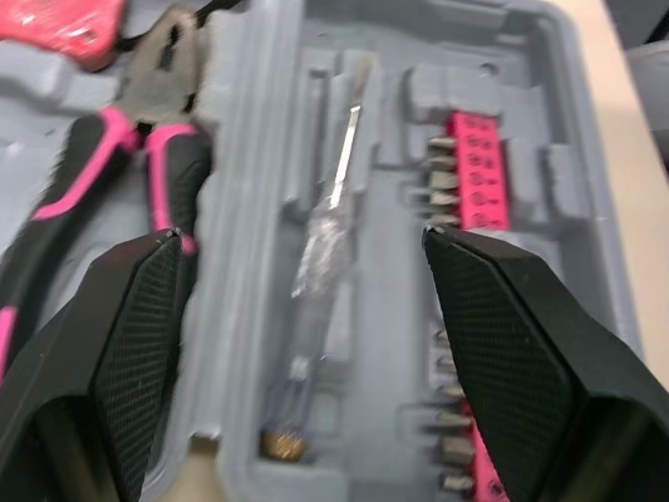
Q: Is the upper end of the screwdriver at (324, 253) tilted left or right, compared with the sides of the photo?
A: right
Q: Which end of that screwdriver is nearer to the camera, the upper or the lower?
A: lower
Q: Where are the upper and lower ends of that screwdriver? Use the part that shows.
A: (366, 56) and (279, 460)
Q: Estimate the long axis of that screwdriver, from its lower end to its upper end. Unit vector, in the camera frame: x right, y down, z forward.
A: (0.19, -0.92, 0.33)
